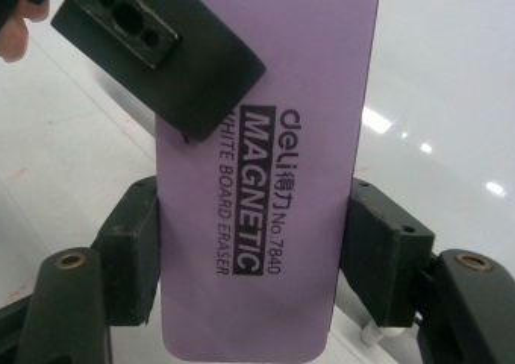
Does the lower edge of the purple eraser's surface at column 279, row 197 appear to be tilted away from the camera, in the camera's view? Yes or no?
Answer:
yes
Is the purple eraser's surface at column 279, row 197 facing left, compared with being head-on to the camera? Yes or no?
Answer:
no
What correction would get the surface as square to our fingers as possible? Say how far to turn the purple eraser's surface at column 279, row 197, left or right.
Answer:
turn it left by 2°
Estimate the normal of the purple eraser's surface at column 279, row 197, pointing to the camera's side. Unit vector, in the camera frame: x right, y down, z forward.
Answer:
x=0.15, y=0.22, z=-0.96
